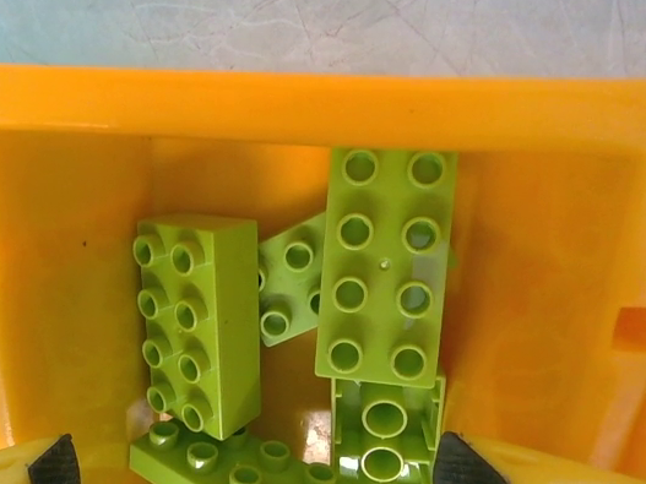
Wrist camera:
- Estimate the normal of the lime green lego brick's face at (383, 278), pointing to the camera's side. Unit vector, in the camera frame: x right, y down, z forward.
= (-0.04, 0.04, -1.00)
